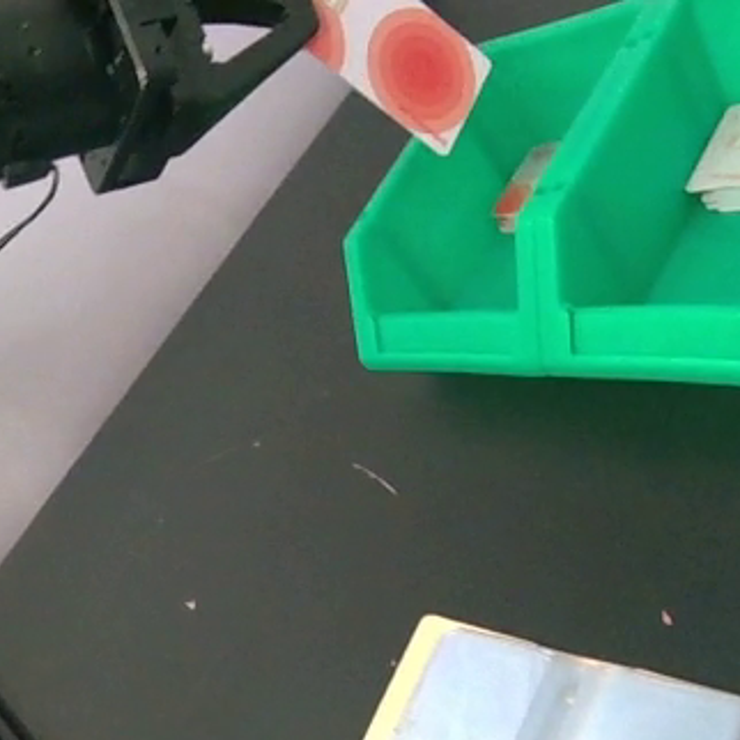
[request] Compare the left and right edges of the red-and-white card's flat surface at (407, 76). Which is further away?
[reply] right
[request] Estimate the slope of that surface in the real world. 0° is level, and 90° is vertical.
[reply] 75°
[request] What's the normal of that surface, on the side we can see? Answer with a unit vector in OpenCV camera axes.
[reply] [0.47, -0.06, -0.88]
